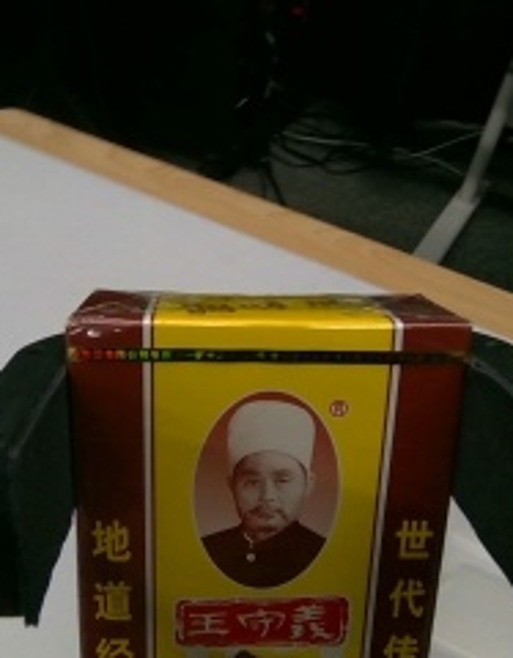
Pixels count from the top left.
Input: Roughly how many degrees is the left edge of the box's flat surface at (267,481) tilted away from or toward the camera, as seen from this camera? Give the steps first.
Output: Normal (right, down, forward): x=0.11, y=0.20, z=-0.97
Result: 8 degrees toward
